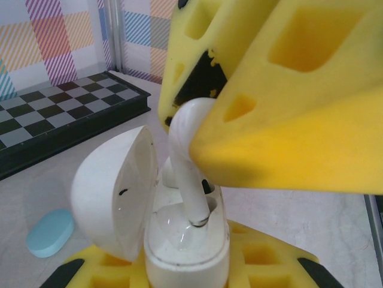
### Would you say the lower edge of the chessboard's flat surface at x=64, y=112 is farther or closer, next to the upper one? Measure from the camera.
closer

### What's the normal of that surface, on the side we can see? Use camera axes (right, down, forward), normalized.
(0.10, -0.78, -0.62)

